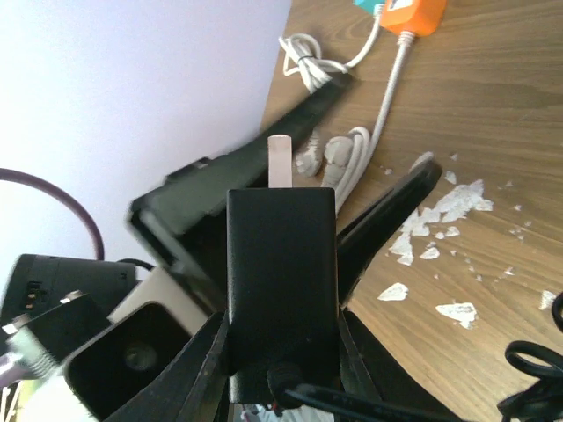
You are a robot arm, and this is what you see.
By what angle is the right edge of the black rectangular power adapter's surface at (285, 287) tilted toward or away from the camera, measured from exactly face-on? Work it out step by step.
Normal (right, down, forward): x=-0.01, y=-0.10, z=-1.00
Result: 0°
